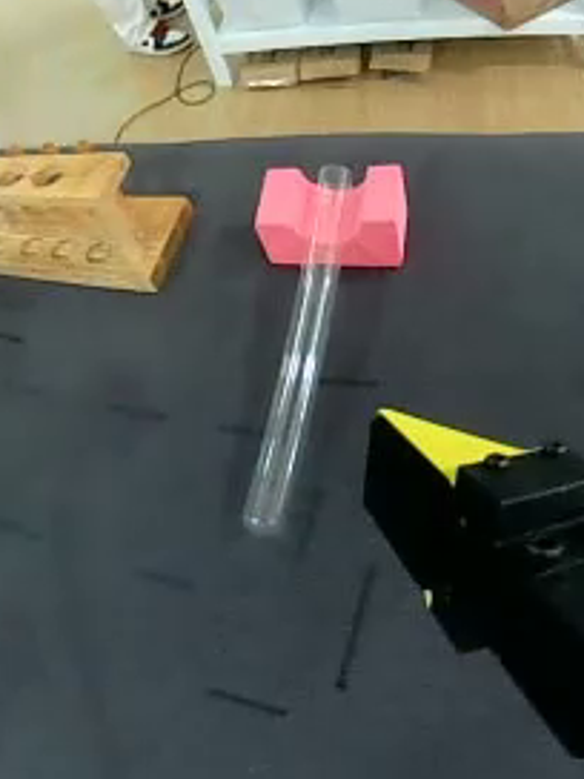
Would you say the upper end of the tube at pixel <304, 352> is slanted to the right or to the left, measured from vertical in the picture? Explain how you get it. Ends: upper <338, 165>; lower <259, 535>
Result: Right
